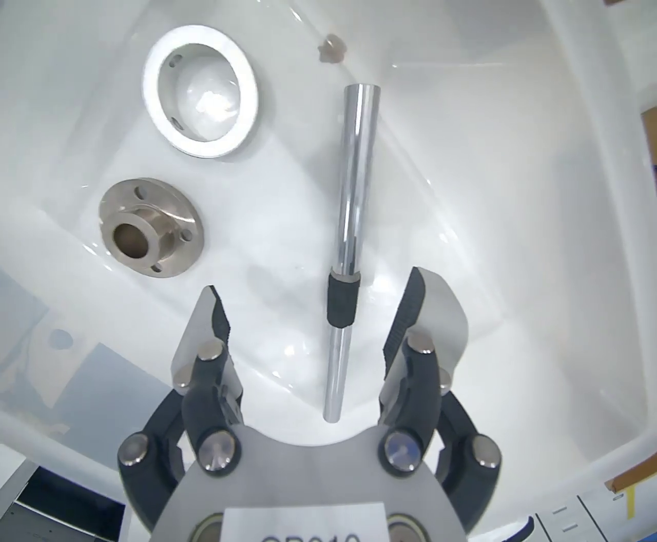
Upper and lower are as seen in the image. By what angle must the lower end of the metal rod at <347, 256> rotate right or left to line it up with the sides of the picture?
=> Turn it right by 6°
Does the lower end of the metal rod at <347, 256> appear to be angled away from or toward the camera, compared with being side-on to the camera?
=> Away from the camera
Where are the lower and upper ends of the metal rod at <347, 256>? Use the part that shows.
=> <330, 422> and <363, 83>
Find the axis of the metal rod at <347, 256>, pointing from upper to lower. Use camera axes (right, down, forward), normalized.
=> [-0.06, 0.88, 0.47]
